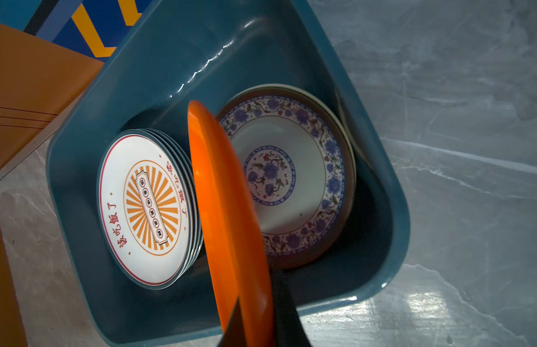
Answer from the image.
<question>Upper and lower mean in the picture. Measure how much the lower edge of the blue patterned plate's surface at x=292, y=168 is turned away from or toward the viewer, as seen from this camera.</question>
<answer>6° away from the viewer</answer>
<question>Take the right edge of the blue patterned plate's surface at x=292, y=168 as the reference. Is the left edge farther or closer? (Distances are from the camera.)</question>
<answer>Farther</answer>
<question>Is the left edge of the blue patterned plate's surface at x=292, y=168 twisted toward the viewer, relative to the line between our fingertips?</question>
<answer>No</answer>
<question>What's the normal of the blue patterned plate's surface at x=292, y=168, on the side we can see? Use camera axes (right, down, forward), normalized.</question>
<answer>x=-0.40, y=0.12, z=-0.91</answer>
